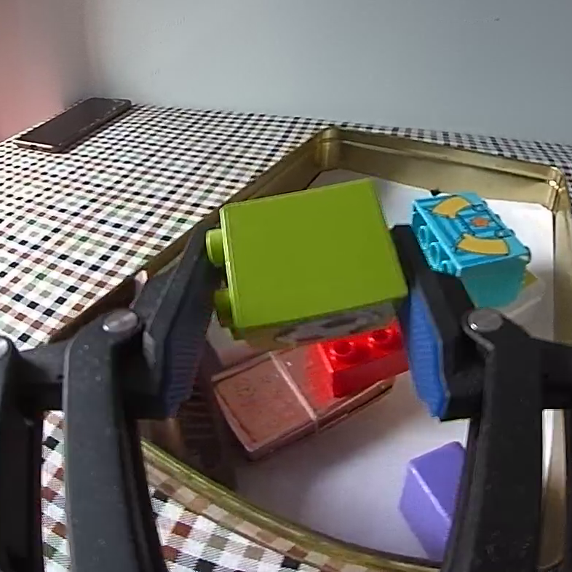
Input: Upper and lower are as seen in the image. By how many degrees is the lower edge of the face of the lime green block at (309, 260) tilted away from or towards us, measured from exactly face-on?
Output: 18° towards
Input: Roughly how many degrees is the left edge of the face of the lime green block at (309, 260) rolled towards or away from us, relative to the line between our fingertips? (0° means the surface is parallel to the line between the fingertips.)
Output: 2° away
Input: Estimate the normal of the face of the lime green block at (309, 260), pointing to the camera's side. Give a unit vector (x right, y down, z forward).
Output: x=-0.06, y=-0.26, z=-0.96
